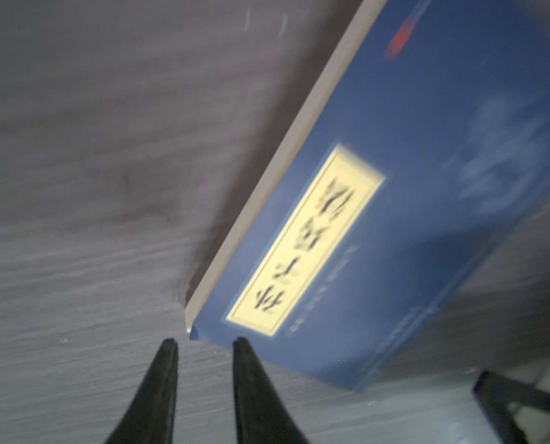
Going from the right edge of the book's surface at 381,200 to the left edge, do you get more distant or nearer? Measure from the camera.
nearer
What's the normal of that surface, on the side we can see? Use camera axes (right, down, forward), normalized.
[0.30, 0.36, -0.88]
